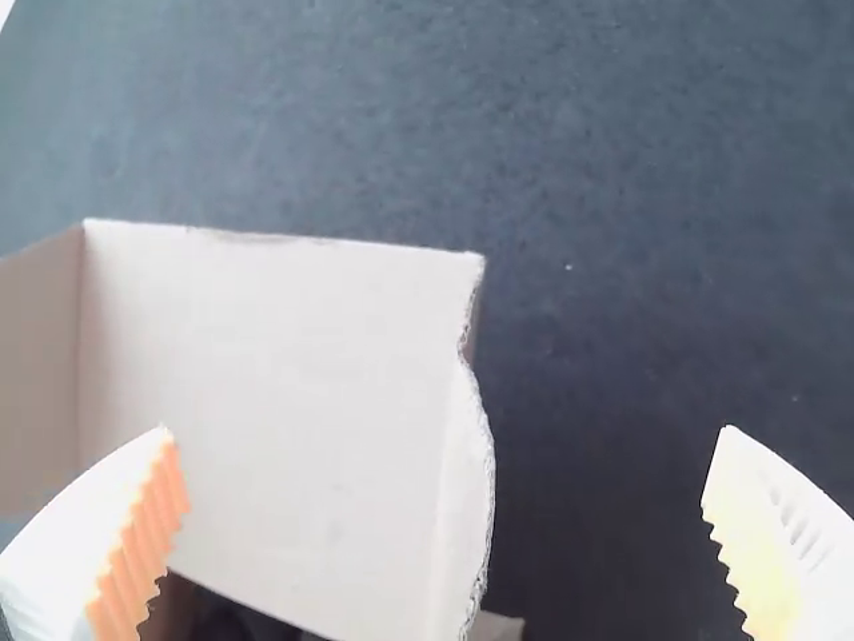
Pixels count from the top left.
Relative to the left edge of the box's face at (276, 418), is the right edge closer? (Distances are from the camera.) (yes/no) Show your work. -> Normal (right, down, forward): x=-0.39, y=0.02, z=-0.92
Result: Yes
